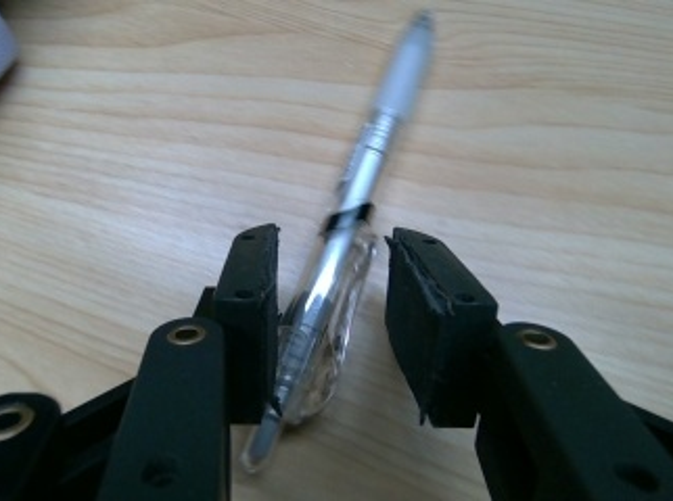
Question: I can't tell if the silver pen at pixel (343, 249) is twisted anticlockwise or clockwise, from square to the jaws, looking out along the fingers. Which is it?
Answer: Clockwise.

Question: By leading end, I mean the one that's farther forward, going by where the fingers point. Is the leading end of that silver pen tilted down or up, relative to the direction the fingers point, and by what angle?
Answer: Up by 44 degrees.

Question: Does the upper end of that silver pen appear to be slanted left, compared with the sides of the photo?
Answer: No.

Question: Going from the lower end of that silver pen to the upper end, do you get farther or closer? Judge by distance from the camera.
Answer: Farther.

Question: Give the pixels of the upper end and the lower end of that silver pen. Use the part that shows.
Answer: (417, 10) and (270, 479)

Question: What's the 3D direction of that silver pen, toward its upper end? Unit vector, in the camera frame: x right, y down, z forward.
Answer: (0.27, -0.84, 0.47)

